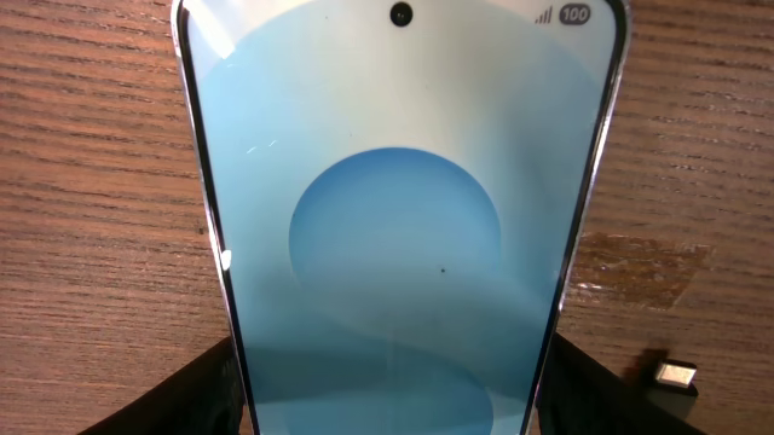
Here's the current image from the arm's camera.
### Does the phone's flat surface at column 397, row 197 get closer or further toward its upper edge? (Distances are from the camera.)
closer

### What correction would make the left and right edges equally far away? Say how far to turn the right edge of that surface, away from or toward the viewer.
turn it toward the viewer by 4 degrees

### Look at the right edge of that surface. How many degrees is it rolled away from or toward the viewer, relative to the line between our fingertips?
away by 2 degrees

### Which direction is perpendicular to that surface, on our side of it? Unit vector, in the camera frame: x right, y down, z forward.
x=0.04, y=0.37, z=-0.93

